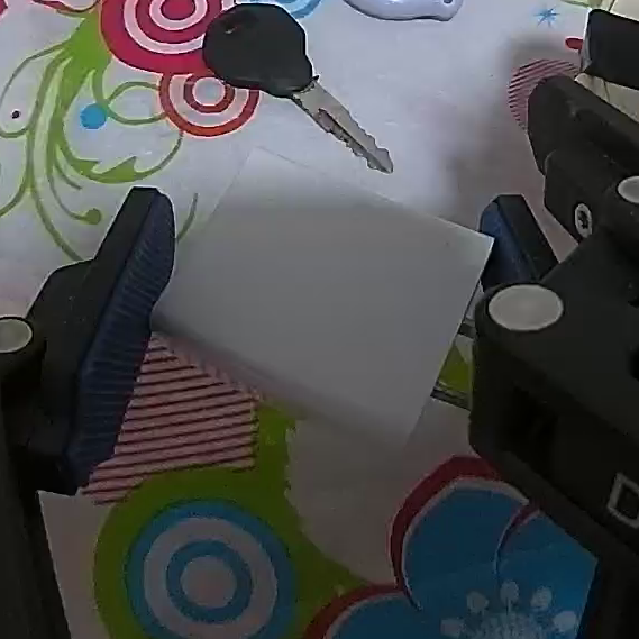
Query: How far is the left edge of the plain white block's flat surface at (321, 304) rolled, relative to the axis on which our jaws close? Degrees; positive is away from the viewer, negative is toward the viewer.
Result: 3
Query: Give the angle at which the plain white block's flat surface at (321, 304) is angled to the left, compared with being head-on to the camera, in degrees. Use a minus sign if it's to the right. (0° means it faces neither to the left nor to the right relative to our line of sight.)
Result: 2
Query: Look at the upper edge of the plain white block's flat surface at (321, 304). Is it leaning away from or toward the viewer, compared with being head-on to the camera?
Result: Away from the viewer
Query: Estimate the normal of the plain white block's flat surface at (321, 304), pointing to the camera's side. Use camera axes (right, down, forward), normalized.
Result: x=-0.04, y=-0.26, z=-0.96
